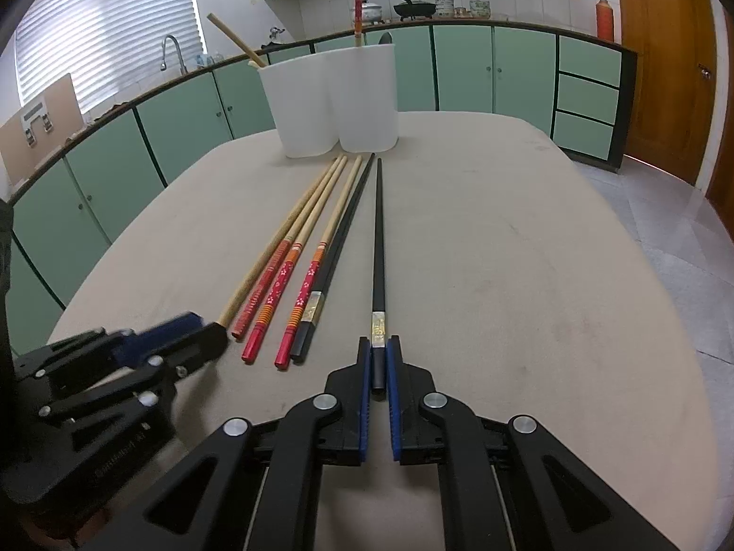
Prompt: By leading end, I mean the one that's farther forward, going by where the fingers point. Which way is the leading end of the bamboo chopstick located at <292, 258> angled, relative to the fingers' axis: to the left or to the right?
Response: Right

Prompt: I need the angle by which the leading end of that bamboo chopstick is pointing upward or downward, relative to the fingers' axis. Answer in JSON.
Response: {"direction": "up", "degrees": 30}

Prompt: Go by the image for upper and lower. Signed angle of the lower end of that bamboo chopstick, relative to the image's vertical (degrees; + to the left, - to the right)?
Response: 26

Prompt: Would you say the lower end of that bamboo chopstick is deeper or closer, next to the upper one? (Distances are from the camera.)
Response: Closer

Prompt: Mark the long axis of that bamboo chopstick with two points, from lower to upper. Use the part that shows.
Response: <246, 362> and <346, 157>

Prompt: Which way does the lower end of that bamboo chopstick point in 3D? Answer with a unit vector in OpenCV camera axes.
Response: [-0.16, 0.71, -0.68]

